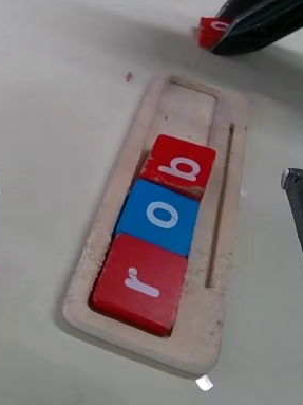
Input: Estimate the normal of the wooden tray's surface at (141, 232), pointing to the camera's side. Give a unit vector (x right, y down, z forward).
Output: x=0.35, y=-0.56, z=-0.76
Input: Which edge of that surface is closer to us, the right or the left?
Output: the left edge
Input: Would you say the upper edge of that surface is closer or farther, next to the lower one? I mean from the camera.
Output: farther
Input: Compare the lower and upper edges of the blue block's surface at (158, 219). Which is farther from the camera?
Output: the upper edge
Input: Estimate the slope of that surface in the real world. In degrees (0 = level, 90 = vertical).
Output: 1°
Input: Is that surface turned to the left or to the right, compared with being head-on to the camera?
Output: to the right
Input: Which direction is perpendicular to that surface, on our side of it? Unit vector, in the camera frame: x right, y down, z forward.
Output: x=0.26, y=-0.59, z=-0.77
